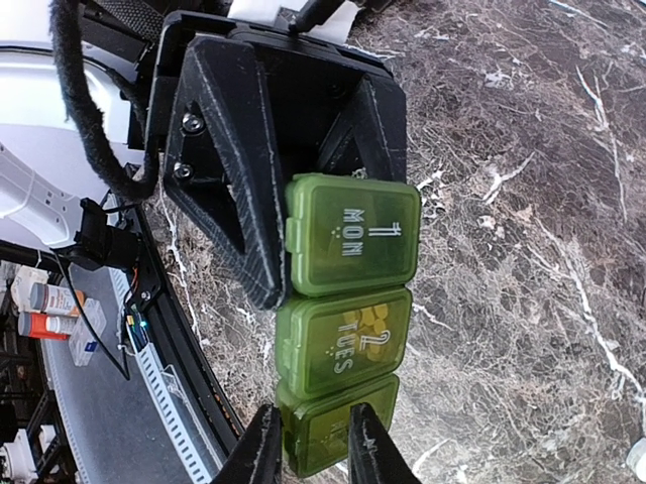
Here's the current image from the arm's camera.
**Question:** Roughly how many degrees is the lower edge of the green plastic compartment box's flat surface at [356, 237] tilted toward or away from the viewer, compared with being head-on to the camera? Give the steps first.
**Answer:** Normal (right, down, forward): (0.56, 0.10, -0.82)
Result: 6 deg away from the viewer

